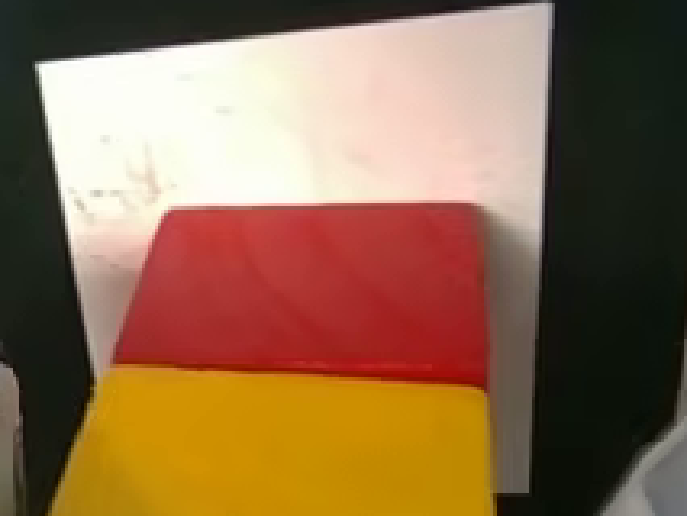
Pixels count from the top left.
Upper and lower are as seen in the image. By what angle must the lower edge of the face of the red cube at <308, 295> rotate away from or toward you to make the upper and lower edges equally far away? Turn it away from me by 60°
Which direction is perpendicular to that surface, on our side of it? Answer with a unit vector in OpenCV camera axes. (0.01, -0.88, -0.47)
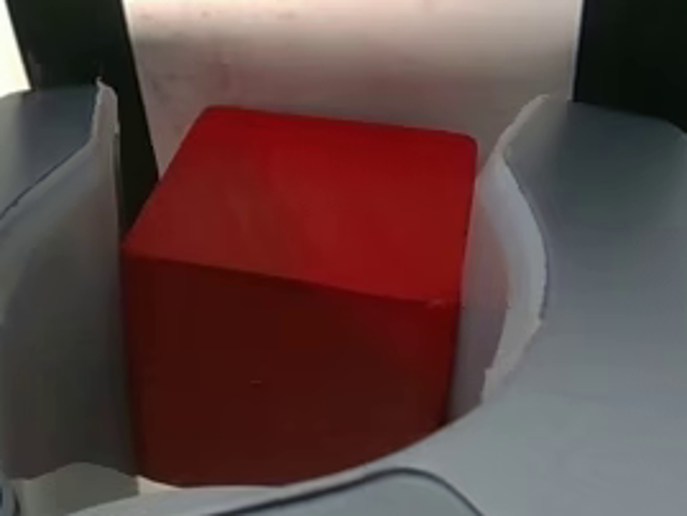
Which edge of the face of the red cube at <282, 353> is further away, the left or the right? The left edge
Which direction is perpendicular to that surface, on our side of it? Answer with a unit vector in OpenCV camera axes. (-0.11, 0.48, -0.87)
